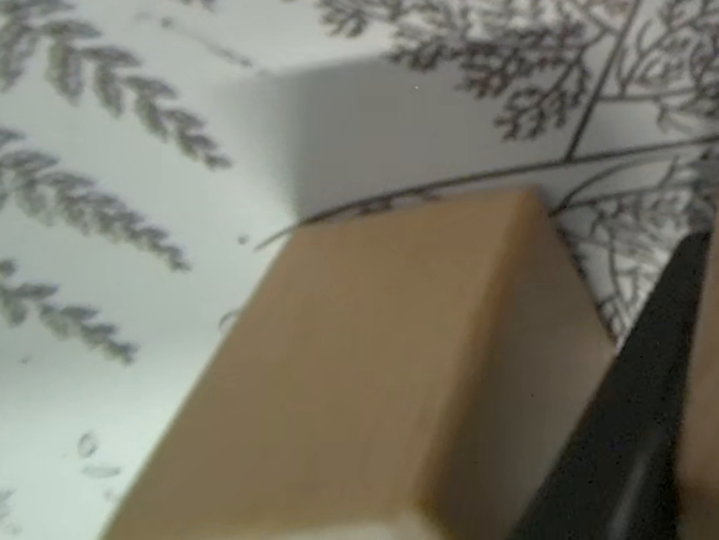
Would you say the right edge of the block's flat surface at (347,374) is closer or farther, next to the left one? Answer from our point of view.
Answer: closer
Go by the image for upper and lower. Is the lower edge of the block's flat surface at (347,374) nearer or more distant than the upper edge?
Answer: nearer
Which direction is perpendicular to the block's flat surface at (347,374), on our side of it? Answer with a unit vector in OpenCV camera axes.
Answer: x=-0.46, y=-0.64, z=-0.61
